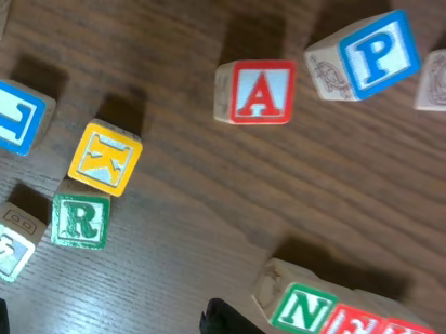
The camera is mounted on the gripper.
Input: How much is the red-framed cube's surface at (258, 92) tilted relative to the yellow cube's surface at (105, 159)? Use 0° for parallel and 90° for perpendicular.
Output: 1 deg.
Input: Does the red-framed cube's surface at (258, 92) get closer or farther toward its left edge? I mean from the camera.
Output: Closer.
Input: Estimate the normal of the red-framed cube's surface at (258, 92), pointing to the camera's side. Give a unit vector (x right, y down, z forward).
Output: (0.26, 0.20, -0.95)
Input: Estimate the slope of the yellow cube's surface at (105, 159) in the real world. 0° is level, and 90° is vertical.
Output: 0 deg.
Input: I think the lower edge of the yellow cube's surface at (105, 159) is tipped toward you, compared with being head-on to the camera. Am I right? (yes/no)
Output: No.
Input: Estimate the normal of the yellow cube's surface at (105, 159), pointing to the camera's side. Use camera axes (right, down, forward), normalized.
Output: (0.27, 0.20, -0.94)
